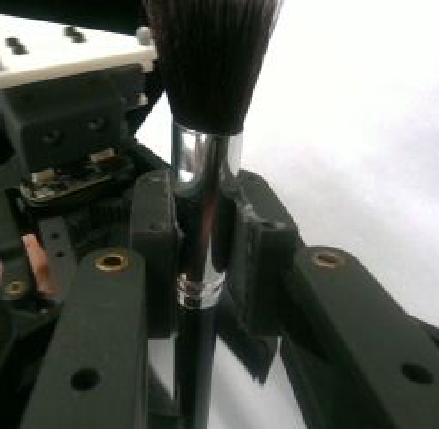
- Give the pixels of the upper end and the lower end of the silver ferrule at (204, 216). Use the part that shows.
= (207, 124) and (201, 308)
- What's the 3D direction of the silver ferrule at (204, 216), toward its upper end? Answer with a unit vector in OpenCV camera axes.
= x=0.04, y=-0.94, z=-0.35
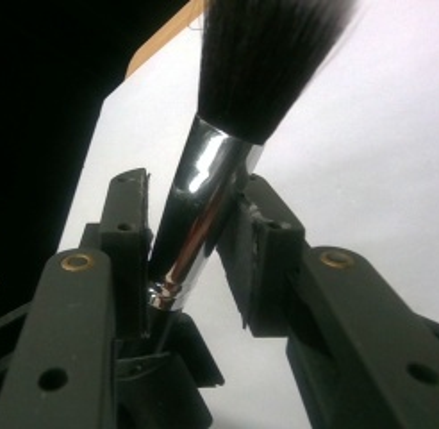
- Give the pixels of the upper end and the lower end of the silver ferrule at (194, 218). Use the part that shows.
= (230, 128) and (158, 307)
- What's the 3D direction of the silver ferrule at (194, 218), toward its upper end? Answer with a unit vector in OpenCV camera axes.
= x=0.37, y=-0.88, z=-0.28
